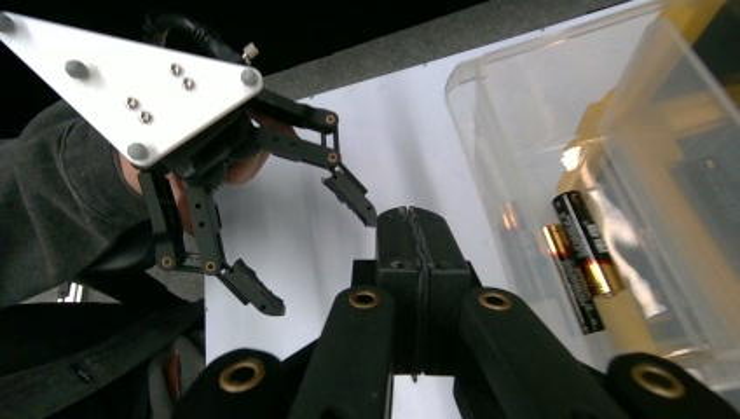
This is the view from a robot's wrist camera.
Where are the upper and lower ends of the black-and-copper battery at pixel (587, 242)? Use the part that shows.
(567, 191) and (608, 296)
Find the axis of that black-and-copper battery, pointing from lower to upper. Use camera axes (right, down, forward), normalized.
(-0.13, -0.90, 0.41)
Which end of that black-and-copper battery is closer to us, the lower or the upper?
the lower end
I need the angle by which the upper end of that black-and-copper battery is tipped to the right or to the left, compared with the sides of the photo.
21 deg to the left
